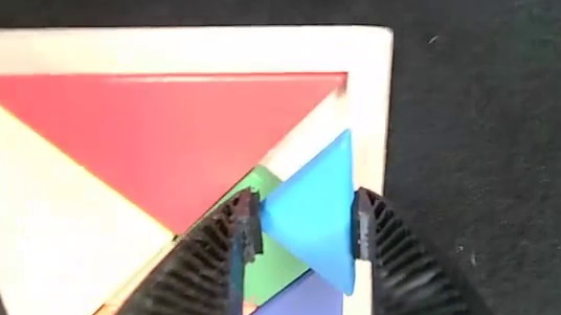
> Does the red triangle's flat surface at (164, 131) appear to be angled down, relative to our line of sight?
yes
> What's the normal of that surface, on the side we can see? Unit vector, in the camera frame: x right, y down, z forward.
[-0.03, 0.45, -0.89]
